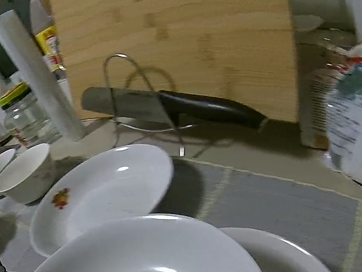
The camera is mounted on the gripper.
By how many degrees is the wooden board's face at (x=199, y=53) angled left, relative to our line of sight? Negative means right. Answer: 32
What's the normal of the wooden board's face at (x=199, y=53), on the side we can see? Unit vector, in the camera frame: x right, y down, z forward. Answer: [-0.58, 0.25, -0.78]
